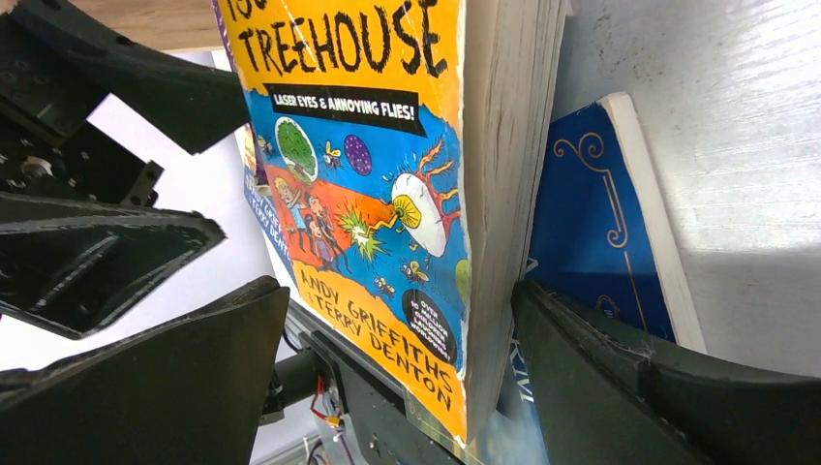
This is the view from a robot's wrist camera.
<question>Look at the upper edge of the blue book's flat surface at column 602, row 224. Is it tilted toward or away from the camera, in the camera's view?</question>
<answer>Toward.</answer>
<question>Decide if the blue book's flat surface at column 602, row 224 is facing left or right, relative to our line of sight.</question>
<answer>Left.</answer>
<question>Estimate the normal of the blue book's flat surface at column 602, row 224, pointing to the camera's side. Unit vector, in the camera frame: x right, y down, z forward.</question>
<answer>(-0.82, 0.24, -0.51)</answer>
